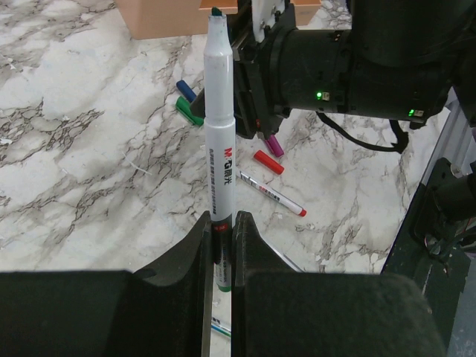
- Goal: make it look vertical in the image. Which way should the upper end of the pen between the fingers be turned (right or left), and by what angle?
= Turn it right by 2 deg
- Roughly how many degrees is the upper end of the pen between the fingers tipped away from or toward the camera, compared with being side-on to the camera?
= Toward the camera by 40 deg
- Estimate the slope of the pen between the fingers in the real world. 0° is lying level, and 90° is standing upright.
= 55 deg
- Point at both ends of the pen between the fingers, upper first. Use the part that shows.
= (216, 7) and (224, 291)
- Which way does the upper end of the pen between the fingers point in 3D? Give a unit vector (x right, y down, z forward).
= x=0.01, y=-0.80, z=-0.60
